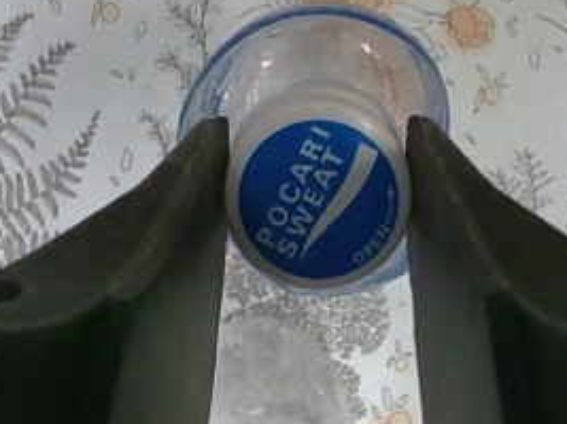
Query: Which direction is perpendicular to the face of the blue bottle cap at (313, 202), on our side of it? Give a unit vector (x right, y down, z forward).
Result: [-0.04, 0.28, -0.96]
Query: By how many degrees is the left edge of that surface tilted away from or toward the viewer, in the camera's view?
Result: 0°
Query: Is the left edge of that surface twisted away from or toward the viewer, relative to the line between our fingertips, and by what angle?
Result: 1° toward
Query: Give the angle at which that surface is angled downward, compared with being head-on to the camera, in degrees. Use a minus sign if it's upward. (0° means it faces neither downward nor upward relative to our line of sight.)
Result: 16
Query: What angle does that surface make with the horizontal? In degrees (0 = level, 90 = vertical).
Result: 9°
